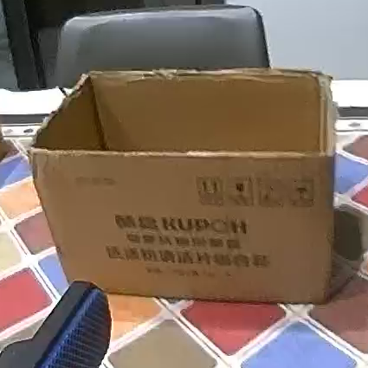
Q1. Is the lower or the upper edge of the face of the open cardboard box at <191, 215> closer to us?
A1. The upper edge.

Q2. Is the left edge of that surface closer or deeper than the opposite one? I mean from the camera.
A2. Deeper.

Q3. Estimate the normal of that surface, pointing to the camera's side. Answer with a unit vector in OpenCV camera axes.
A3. (-0.21, 0.59, -0.78)

